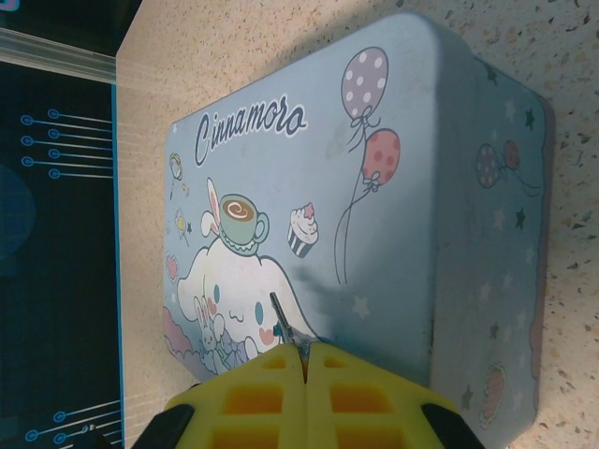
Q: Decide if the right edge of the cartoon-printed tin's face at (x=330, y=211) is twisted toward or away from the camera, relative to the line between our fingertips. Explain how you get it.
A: Normal (right, down, forward): x=-0.79, y=0.00, z=-0.62
Line between the fingertips: x=1.00, y=-0.01, z=-0.01
Result: Toward
